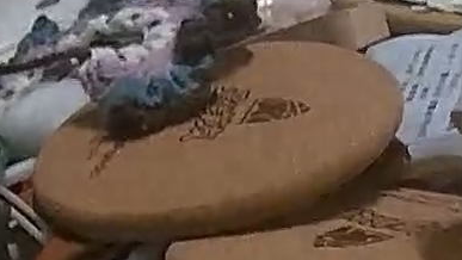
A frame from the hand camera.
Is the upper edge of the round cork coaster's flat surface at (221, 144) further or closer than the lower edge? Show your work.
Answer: Normal (right, down, forward): x=-0.19, y=-0.87, z=-0.46
Result: further
